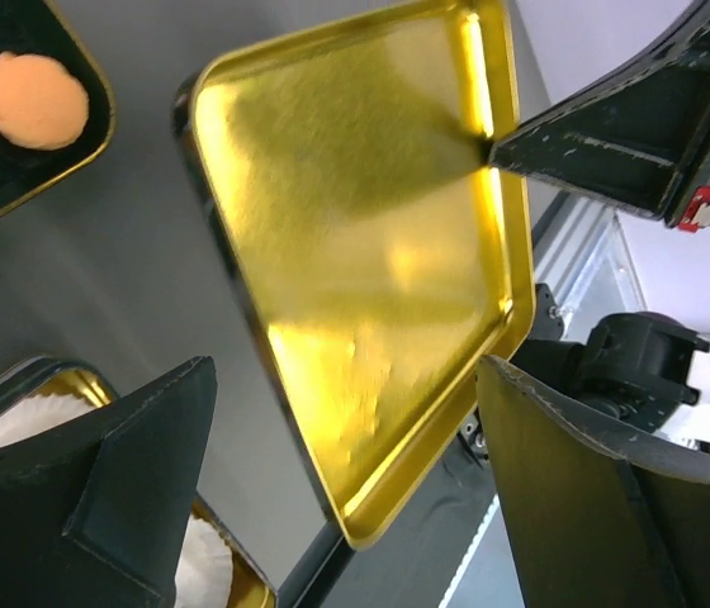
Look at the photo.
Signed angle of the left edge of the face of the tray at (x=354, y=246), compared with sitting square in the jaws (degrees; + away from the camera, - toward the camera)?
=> -48
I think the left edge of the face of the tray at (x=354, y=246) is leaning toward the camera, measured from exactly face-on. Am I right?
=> Yes.
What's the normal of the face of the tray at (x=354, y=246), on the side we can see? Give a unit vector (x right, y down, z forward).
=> [0.74, 0.10, -0.66]
